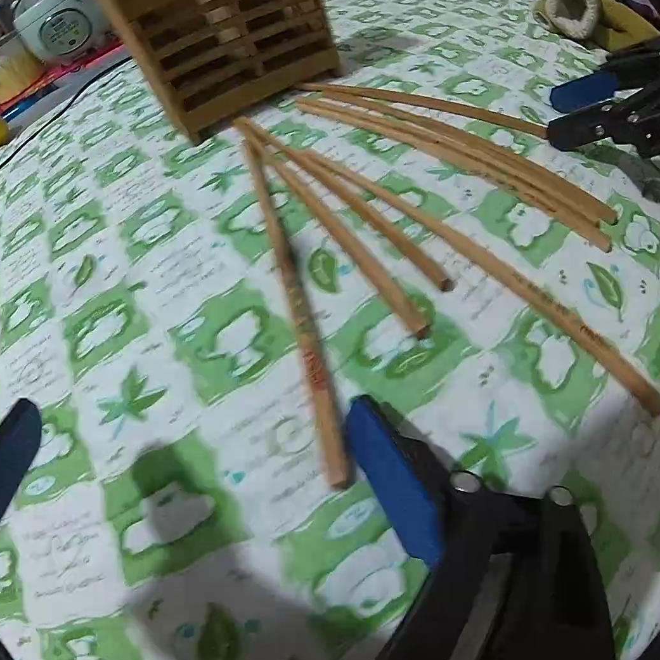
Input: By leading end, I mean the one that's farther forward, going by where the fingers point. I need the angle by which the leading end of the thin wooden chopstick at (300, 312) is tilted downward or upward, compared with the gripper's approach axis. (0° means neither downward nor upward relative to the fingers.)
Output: up by 33°
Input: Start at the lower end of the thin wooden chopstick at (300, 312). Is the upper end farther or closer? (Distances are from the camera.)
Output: farther
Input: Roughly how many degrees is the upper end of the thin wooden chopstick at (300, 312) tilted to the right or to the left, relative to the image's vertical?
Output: left by 16°
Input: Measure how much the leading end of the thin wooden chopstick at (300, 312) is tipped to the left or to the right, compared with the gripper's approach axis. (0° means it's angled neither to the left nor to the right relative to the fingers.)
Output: left by 4°
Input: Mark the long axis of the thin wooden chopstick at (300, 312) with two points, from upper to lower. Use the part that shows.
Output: (243, 139) and (342, 487)
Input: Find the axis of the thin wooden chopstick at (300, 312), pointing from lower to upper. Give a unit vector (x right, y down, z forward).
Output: [-0.26, -0.80, 0.54]
